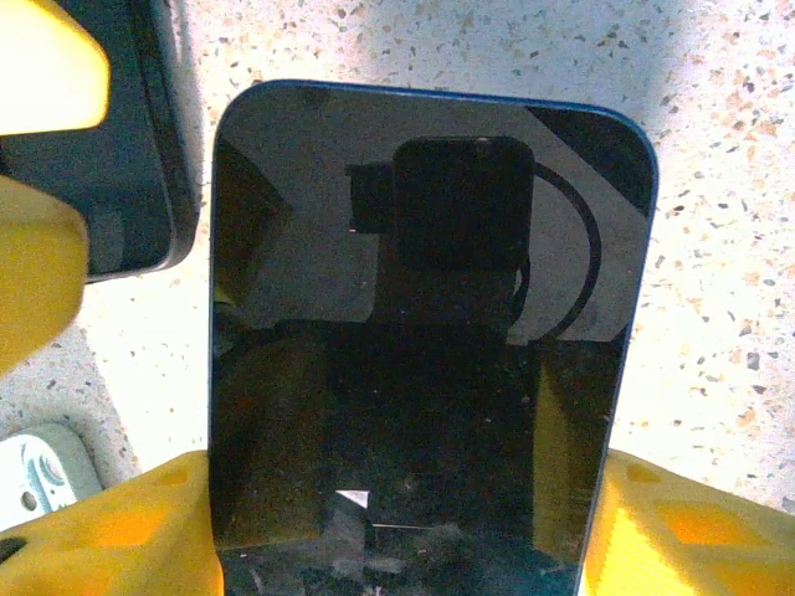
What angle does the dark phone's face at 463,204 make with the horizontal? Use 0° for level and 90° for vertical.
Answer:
9°
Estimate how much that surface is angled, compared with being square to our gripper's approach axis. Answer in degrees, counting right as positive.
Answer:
-4
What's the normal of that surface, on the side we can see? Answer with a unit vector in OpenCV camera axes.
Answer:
[-0.08, 0.19, -0.98]
